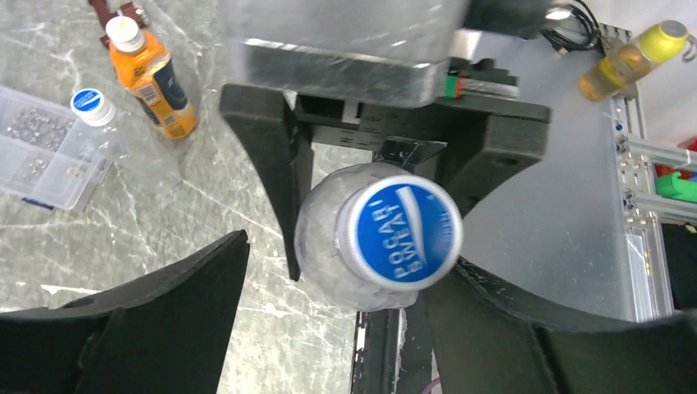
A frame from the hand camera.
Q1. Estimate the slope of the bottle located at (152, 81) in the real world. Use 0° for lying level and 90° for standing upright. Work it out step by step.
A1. Ends: upper (116, 17); lower (184, 137)
Axis, lower to upper (right, down, forward): x=0.15, y=-0.34, z=-0.93
Up: x=0.19, y=-0.27, z=-0.94
Result: 85 deg.

